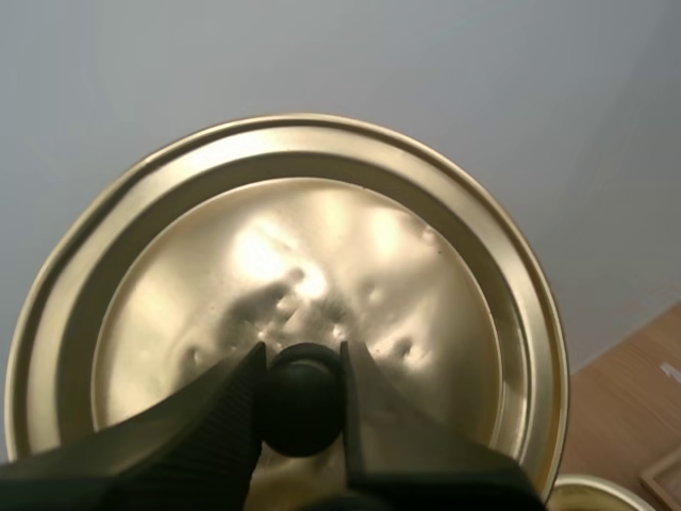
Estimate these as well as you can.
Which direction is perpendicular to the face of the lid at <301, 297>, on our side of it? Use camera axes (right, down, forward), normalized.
(0.04, -0.07, -1.00)
